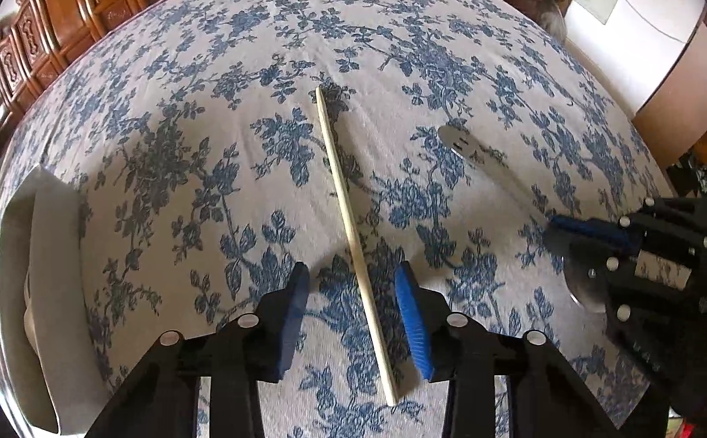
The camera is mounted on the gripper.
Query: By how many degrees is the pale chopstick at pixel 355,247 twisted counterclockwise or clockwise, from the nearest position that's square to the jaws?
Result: 17 degrees counterclockwise
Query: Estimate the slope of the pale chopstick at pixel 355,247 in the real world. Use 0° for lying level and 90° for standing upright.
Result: 0 degrees
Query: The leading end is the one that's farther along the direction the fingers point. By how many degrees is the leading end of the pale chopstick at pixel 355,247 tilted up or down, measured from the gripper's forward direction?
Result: 50 degrees up
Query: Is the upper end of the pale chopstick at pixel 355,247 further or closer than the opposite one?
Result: further
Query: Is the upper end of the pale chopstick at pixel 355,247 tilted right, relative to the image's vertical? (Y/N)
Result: N
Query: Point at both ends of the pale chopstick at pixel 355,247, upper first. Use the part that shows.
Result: 316,87 and 395,405
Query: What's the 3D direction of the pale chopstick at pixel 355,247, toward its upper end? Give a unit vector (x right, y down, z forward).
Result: (-0.23, -0.91, 0.35)
